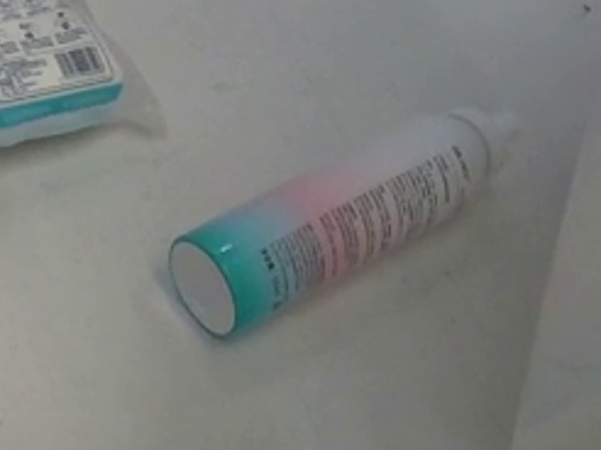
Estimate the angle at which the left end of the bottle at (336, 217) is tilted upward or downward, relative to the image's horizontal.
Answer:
29 degrees down
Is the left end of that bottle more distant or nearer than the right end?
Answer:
nearer
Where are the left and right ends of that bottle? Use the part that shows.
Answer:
(182, 302) and (515, 120)
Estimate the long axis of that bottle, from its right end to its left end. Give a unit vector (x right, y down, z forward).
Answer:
x=-0.74, y=0.41, z=-0.53
